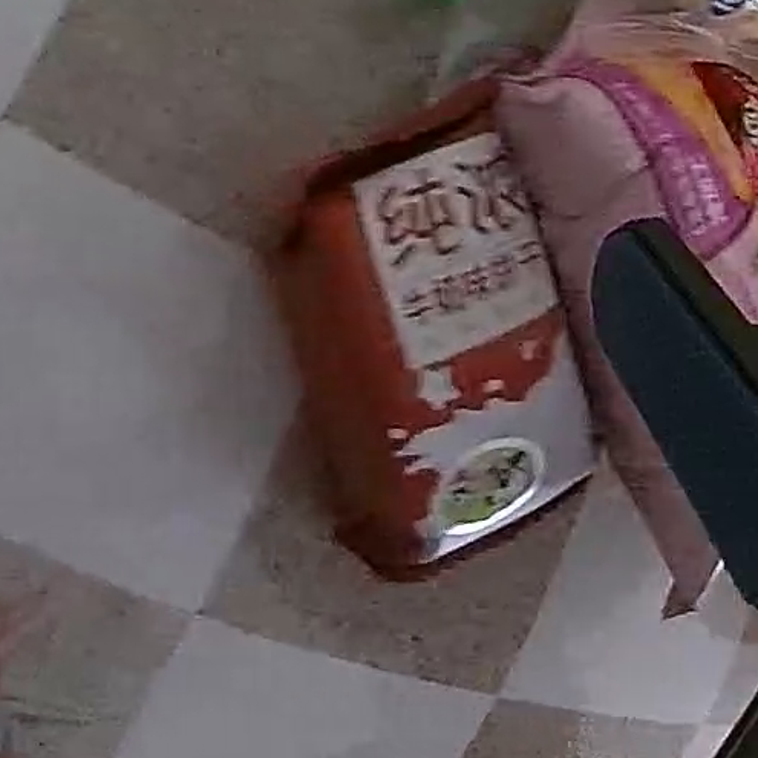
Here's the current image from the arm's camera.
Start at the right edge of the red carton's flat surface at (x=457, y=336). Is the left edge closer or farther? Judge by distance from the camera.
closer

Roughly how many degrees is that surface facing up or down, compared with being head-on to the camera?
0°

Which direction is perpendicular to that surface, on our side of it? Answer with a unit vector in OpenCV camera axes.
(0.46, 0.05, -0.88)

